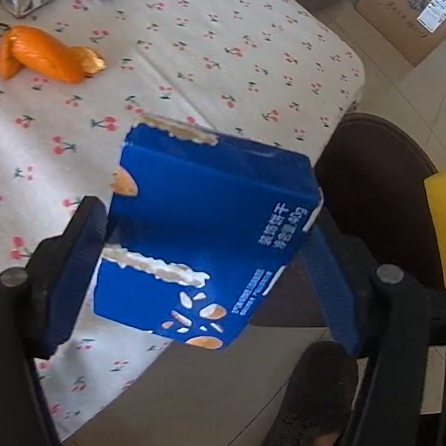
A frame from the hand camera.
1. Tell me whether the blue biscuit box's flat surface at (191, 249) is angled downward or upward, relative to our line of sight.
downward
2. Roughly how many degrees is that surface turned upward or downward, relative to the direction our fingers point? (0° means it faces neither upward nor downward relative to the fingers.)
1° downward
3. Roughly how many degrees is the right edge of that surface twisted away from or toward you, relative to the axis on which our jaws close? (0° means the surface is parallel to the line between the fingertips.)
6° toward me
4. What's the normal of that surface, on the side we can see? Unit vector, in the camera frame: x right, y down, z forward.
x=-0.04, y=0.56, z=-0.83
